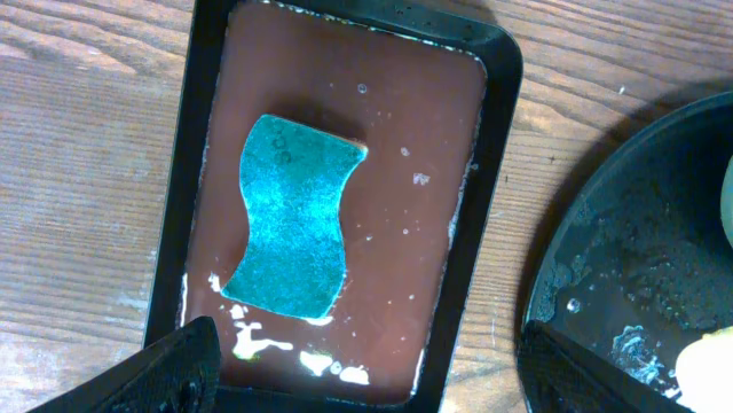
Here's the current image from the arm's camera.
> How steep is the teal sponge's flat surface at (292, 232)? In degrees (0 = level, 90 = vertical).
5°
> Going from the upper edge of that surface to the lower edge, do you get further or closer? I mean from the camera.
further
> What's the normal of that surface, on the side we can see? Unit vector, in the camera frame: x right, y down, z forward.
x=0.16, y=0.16, z=-0.97
